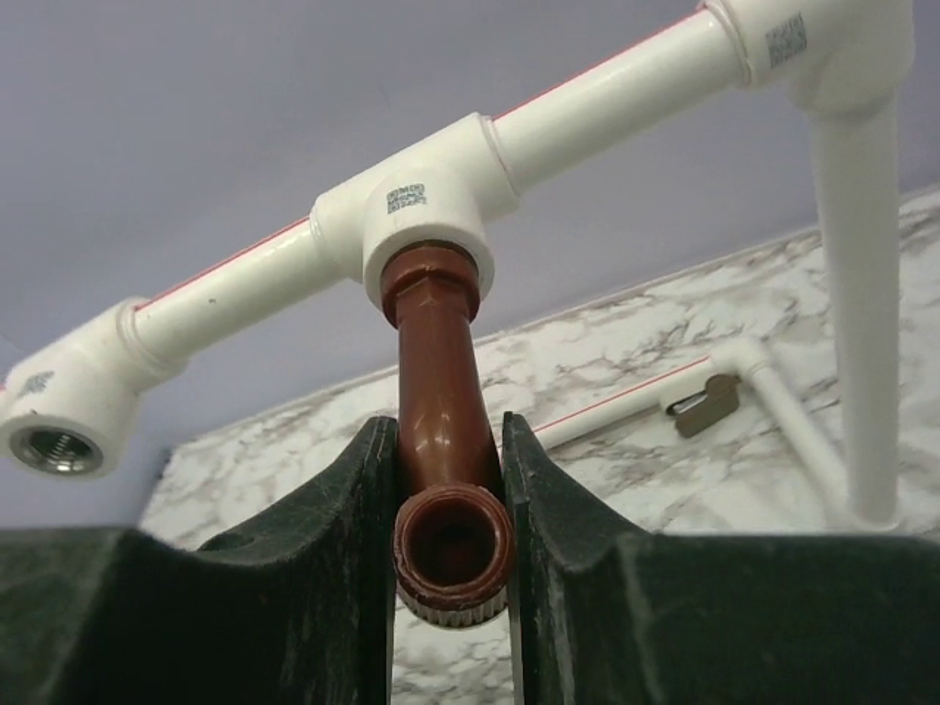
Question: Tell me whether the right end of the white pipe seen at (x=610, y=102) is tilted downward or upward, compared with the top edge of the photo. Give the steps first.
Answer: Ends: right (x=733, y=40); left (x=503, y=157)
Result: Up

